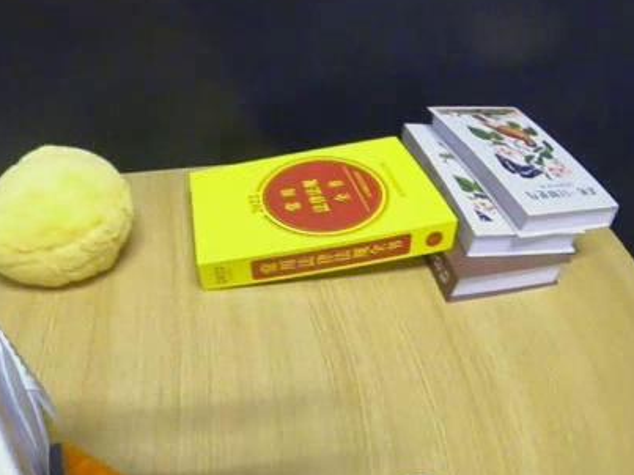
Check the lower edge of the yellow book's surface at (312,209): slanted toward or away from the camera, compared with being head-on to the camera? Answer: toward
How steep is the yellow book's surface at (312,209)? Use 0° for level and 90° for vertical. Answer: 8 degrees
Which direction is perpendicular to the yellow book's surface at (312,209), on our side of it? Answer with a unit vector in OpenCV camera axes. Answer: (-0.01, -0.73, -0.68)
